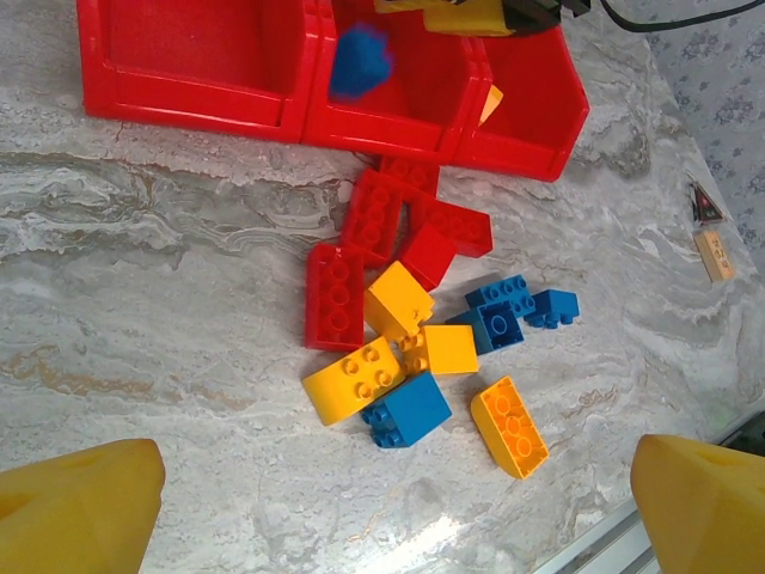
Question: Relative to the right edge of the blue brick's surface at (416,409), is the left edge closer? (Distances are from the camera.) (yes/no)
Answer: yes

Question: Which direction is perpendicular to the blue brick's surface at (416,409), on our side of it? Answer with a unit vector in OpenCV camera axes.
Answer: x=0.46, y=-0.31, z=-0.83

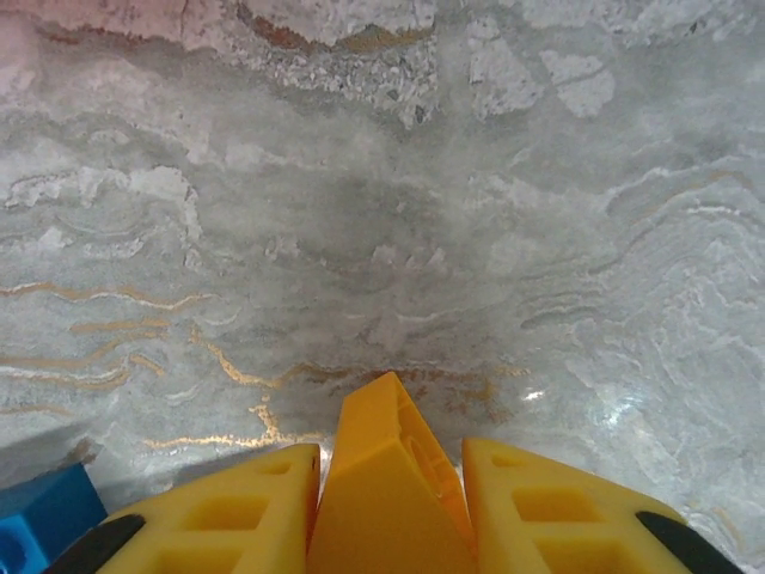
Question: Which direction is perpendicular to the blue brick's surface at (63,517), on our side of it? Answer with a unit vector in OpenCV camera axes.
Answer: x=0.93, y=-0.37, z=-0.04

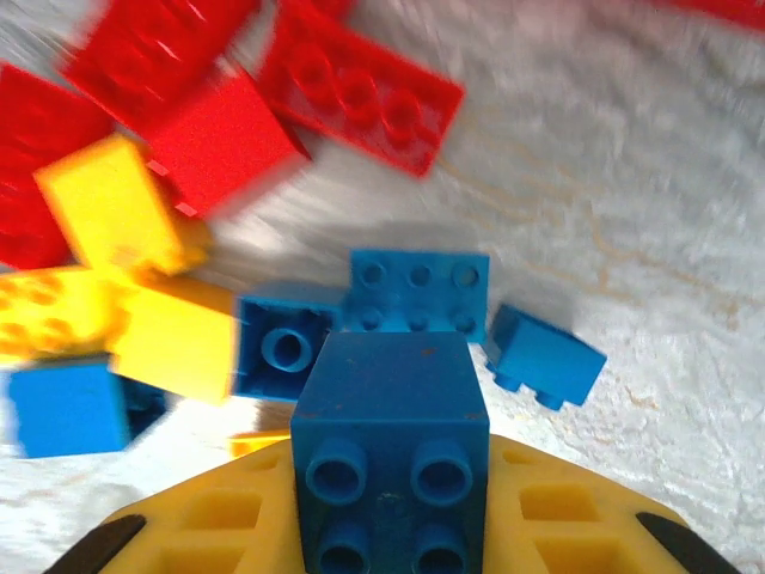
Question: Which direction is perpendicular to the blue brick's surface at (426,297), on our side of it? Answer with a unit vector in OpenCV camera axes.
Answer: x=-0.02, y=0.09, z=-1.00

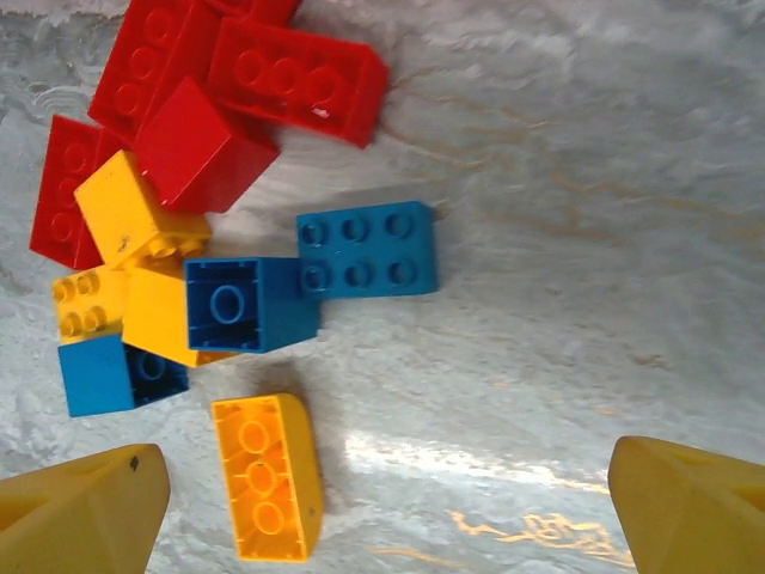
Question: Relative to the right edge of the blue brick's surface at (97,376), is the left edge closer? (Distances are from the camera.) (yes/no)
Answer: no

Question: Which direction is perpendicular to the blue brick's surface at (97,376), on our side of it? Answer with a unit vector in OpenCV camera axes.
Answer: x=-0.35, y=0.04, z=-0.93

